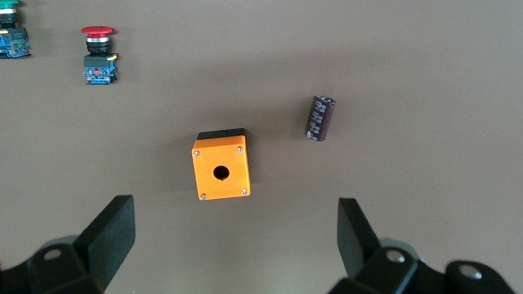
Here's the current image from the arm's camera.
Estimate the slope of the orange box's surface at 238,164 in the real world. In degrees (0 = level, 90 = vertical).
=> 2°
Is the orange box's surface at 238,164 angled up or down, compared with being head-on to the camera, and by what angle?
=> 26° down
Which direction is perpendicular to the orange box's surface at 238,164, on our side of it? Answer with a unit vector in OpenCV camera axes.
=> x=0.00, y=0.39, z=-0.92
